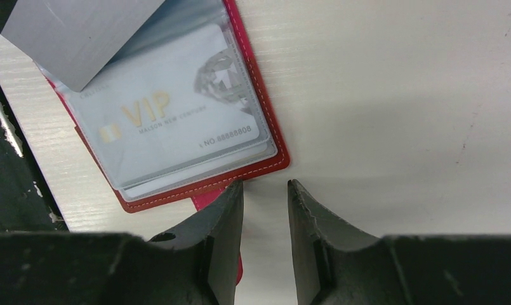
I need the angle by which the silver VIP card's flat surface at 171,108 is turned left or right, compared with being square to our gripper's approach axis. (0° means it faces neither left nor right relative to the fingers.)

7 deg left

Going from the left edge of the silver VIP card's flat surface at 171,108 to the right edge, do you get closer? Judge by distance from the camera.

yes

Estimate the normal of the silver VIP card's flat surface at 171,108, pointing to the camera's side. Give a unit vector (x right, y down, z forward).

(-0.15, 0.31, -0.94)

